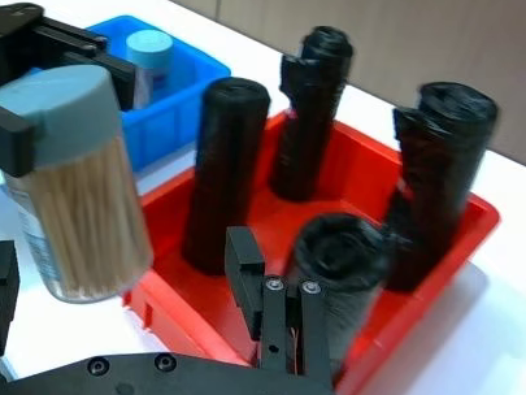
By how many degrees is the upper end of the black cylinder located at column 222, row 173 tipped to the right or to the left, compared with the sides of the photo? right by 13 degrees
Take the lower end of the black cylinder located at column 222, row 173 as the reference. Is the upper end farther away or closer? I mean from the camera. closer
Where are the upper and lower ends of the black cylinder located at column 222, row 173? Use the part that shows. column 244, row 79 and column 199, row 271
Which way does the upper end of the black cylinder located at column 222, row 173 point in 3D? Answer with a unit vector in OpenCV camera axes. (0.23, -0.72, -0.65)
